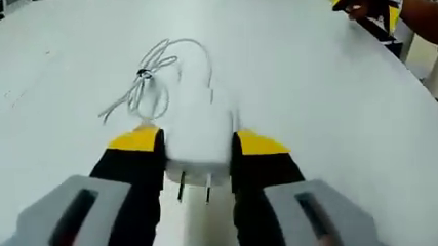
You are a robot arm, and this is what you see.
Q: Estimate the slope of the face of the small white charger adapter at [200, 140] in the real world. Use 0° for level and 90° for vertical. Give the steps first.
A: Normal (right, down, forward): x=0.01, y=-0.52, z=-0.86
Up: x=-0.03, y=-0.63, z=-0.77
Result: 8 degrees
